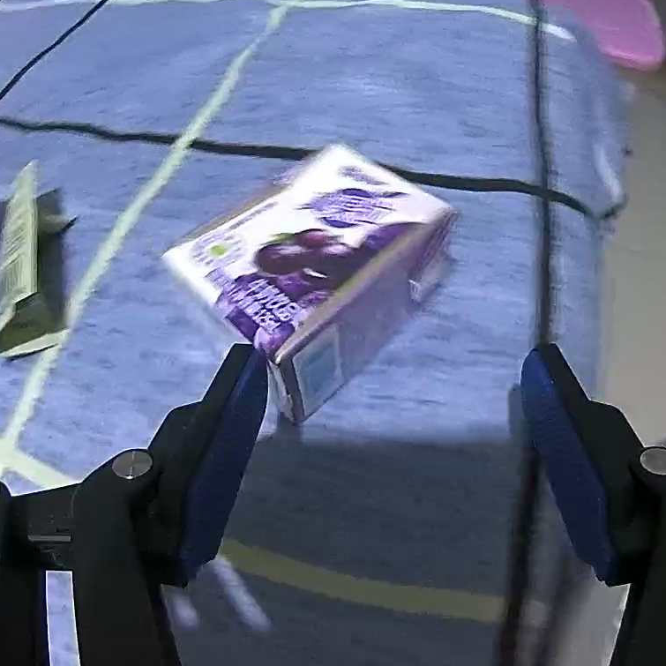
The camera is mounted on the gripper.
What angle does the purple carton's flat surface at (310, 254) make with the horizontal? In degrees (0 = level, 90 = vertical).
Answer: 2 degrees.
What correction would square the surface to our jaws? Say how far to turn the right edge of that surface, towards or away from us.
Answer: Turn it towards us by 1 degree.
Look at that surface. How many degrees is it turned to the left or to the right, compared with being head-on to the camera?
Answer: Left by 7 degrees.
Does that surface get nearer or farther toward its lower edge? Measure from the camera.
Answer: Nearer.
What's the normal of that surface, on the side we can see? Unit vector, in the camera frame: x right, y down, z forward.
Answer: [-0.06, -0.55, -0.83]
